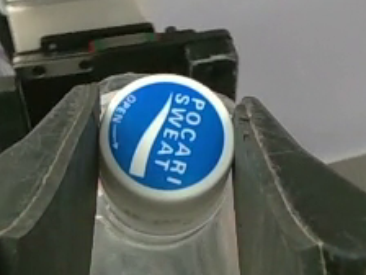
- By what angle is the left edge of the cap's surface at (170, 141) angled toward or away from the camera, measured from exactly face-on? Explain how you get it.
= Normal (right, down, forward): (0.11, -0.29, -0.95)
Result: Toward the camera by 6°
